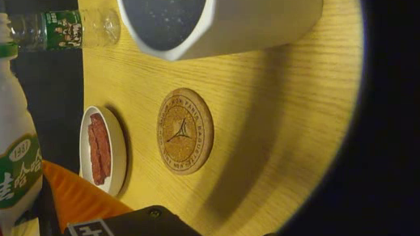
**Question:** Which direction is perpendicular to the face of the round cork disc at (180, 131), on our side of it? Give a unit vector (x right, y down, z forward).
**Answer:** [-0.77, 0.14, -0.62]

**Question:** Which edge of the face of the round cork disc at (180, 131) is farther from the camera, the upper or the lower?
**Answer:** The lower edge

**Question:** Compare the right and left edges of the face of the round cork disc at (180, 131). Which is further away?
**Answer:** The left edge

